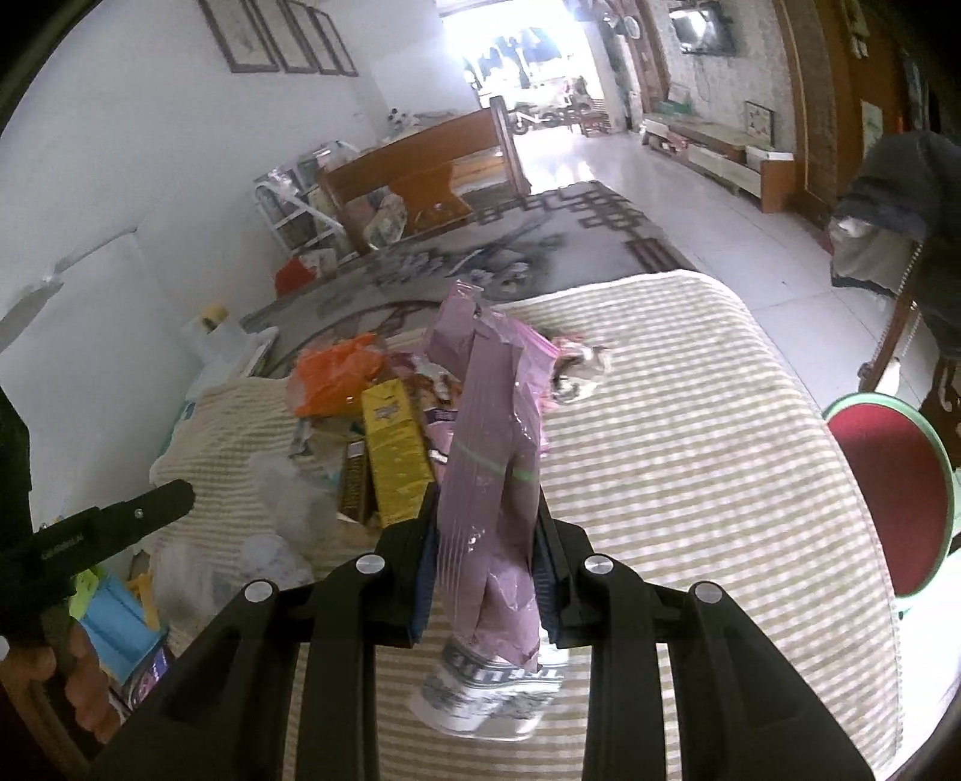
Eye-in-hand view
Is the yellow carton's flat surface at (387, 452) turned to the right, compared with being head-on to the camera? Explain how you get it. Normal (right, down, forward): (-0.24, -0.70, -0.67)
Result: No
